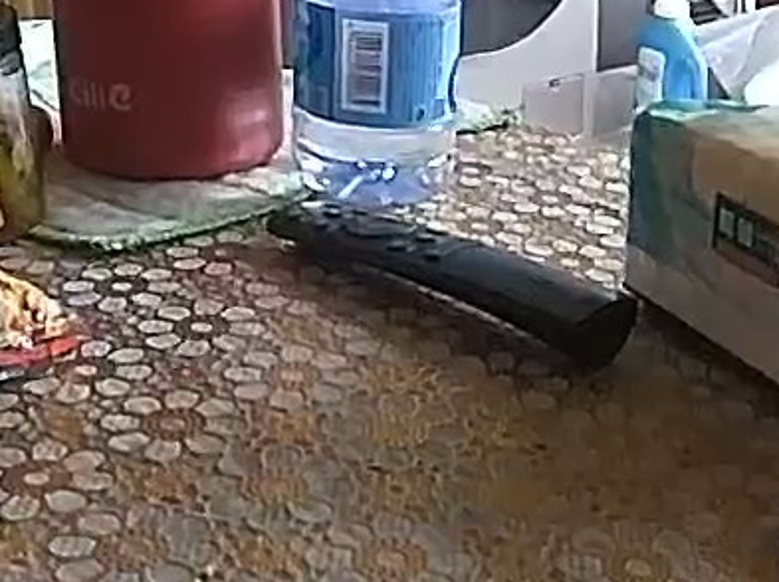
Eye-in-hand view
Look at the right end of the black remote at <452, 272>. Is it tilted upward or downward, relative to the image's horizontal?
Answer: downward
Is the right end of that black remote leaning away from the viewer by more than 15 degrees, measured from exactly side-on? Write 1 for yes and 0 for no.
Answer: 0
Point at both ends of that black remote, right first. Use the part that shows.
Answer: <632, 337> and <270, 211>
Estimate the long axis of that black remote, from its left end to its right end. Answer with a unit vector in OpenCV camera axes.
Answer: x=0.76, y=0.26, z=-0.59
